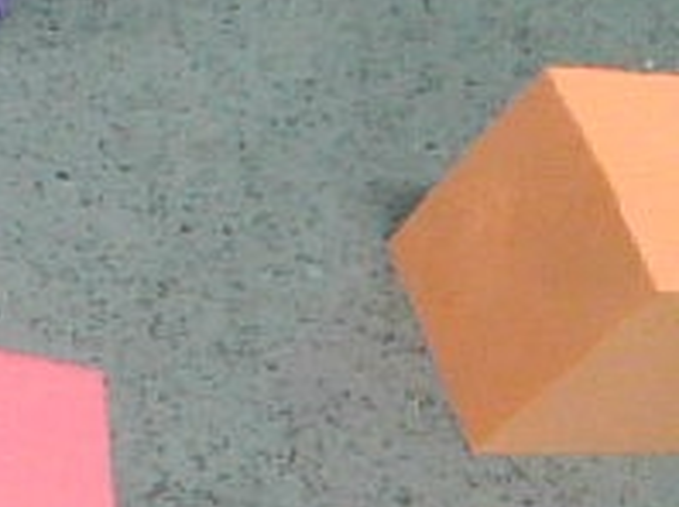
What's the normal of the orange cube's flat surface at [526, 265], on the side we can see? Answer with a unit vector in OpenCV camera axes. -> (-0.83, -0.02, -0.56)
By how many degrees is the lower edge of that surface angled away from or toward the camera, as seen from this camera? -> 2 degrees toward.
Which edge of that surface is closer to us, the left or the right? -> Right.
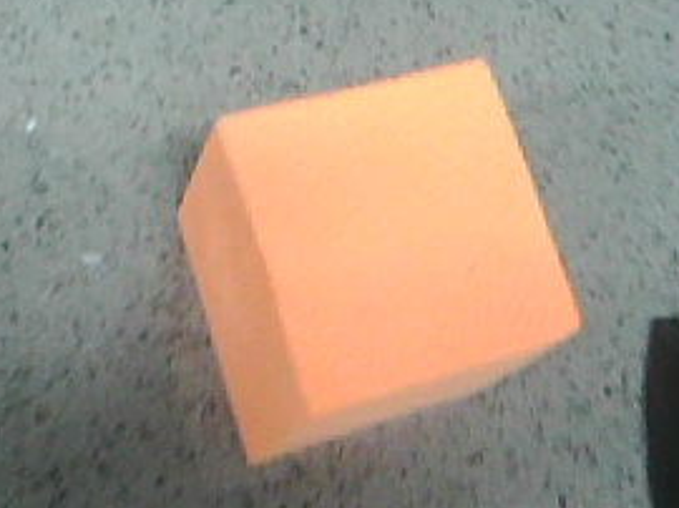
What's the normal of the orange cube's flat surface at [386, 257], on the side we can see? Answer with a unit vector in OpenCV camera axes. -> (0.24, -0.28, -0.93)
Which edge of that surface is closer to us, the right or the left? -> Left.
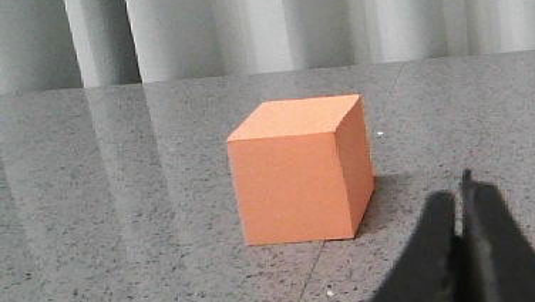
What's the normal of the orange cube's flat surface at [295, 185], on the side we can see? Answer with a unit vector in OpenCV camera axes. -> (-0.28, 0.37, -0.88)
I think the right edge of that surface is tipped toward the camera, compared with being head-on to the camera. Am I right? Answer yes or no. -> Yes.
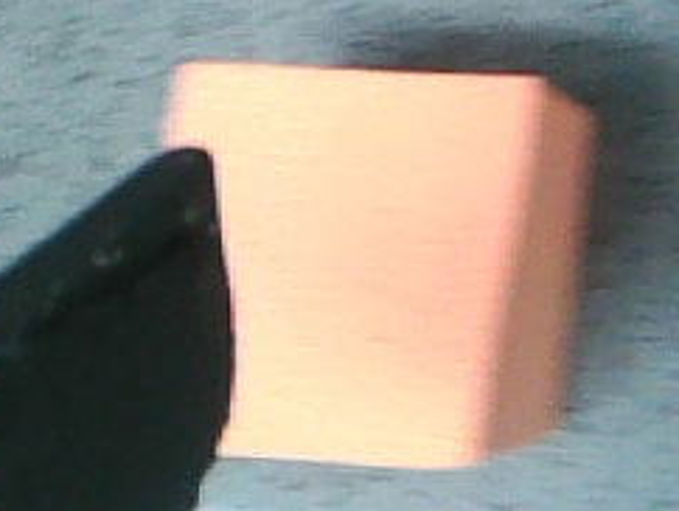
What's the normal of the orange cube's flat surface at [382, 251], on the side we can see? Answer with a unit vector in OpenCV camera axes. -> (-0.30, -0.05, -0.95)
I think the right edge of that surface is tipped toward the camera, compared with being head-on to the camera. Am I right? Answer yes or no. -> Yes.
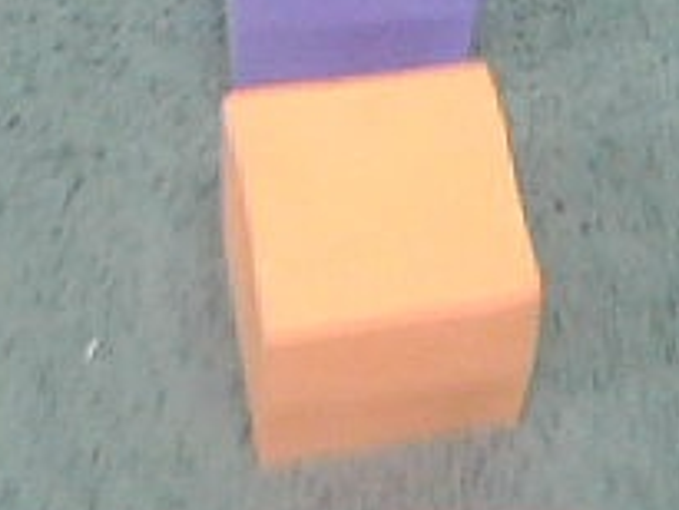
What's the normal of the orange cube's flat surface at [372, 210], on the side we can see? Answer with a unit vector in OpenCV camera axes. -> (0.03, -0.49, -0.87)
